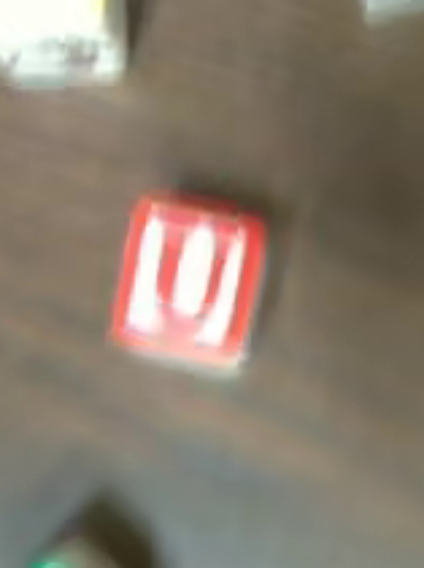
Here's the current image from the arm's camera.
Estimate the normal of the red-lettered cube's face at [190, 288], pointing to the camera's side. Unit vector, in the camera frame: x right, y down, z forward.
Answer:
(-0.10, -0.17, -0.98)
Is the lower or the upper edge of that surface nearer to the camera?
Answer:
lower
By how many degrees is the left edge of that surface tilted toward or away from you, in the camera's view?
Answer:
7° away
